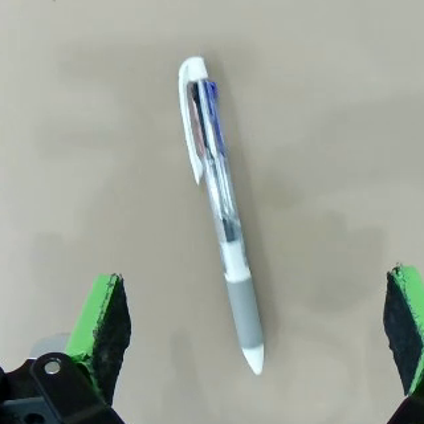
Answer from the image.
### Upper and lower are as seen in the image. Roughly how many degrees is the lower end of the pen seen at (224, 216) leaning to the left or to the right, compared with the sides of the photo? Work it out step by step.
Ends: lower (262, 373); upper (188, 58)
Result: 13 degrees to the right

